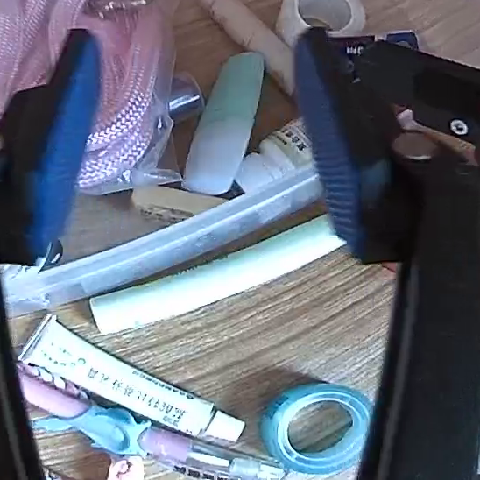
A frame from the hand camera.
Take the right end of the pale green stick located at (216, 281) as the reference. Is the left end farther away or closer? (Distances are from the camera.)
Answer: Closer.
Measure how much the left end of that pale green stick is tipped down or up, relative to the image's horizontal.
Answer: Down by 20°.
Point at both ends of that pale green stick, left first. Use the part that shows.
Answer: (93, 319) and (334, 231)
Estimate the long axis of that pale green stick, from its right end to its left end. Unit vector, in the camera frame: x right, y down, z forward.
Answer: (-0.91, 0.37, -0.20)
